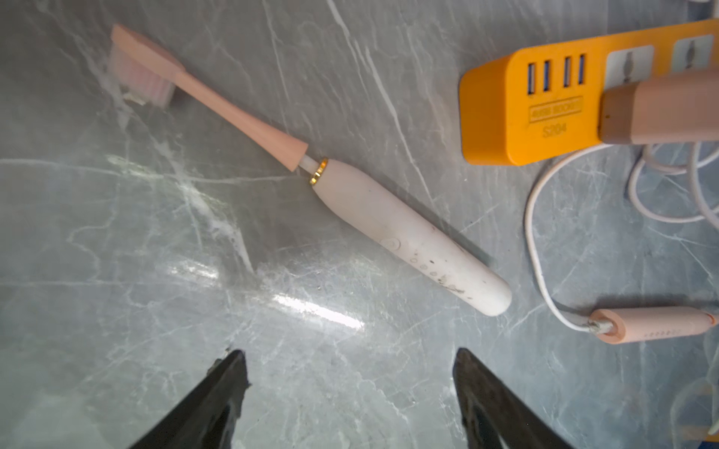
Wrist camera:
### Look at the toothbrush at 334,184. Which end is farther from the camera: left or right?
the right end

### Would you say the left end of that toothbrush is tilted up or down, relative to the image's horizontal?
up

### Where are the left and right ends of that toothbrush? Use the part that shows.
109,35 and 511,302

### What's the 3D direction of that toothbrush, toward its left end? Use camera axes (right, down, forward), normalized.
x=-0.82, y=-0.49, z=-0.31

